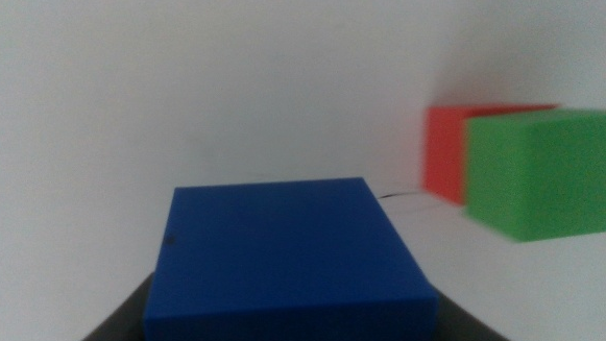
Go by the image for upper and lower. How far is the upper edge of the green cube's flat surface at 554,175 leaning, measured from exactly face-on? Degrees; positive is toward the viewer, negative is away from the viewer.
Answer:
10
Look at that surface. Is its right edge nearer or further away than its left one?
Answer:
Further away.
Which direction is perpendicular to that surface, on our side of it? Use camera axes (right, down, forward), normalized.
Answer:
x=0.15, y=0.12, z=-0.98
